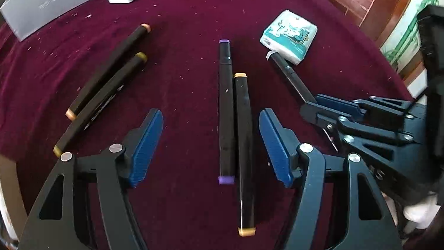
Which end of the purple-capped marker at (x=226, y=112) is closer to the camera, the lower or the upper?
lower
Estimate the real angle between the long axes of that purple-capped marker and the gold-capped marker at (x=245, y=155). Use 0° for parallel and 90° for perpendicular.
4 deg
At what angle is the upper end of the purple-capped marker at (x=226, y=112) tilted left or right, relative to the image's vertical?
left by 2 deg
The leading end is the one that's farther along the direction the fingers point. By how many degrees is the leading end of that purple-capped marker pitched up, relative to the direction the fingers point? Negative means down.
38
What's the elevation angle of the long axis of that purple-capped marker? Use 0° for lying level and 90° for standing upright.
1 deg
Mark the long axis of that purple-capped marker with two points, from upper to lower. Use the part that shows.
(x=223, y=39) and (x=227, y=184)
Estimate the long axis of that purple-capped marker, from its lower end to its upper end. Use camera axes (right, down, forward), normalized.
(-0.02, -0.95, 0.32)
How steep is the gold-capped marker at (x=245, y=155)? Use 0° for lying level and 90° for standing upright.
4 deg
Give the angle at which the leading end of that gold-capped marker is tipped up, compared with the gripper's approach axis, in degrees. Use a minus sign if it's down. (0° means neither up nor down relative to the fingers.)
34
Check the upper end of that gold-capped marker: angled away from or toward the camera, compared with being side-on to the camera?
away
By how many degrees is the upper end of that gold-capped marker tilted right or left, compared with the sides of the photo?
left by 2 deg
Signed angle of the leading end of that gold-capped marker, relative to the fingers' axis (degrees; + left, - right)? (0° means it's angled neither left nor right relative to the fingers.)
-3
